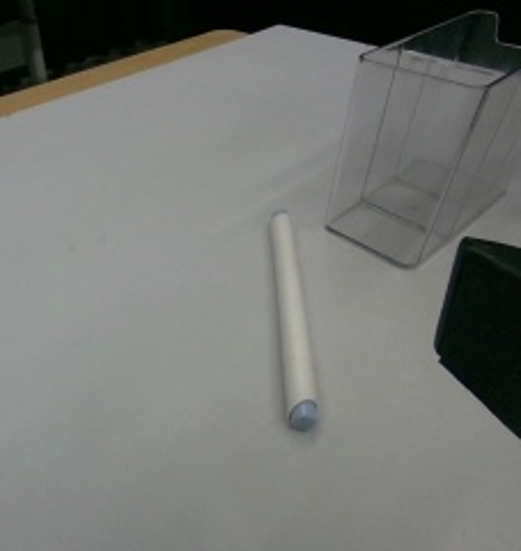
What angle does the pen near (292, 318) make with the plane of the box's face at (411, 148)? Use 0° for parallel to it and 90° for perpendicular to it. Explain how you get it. Ends: upper (280, 211); lower (304, 430)
Axis, lower to upper (right, down, forward): x=-0.03, y=-0.64, z=0.77
Other normal: x=-0.60, y=0.51, z=-0.62
Result: 51 deg
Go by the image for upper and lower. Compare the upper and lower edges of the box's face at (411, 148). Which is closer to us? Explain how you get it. Normal (right, down, forward): x=-0.60, y=0.51, z=-0.62
Result: Upper
